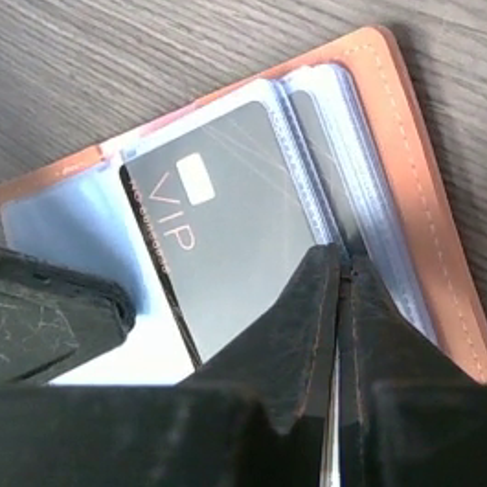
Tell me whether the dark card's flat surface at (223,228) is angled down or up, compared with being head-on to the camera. Down.
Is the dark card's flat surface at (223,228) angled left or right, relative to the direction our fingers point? Left.
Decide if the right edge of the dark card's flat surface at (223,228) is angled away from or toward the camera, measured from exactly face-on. Toward the camera.
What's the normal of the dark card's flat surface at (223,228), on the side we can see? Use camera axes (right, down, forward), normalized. (-0.64, 0.32, -0.70)
